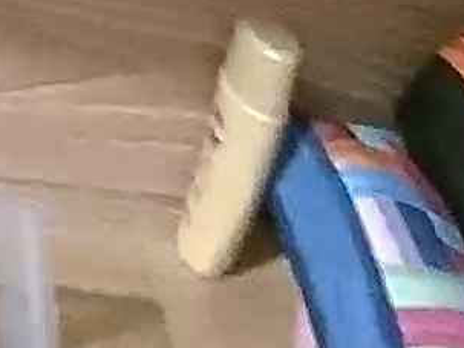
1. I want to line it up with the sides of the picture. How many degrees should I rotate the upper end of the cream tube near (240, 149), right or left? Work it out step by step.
Ends: upper (273, 22); lower (199, 275)
Result: turn it left by 16°
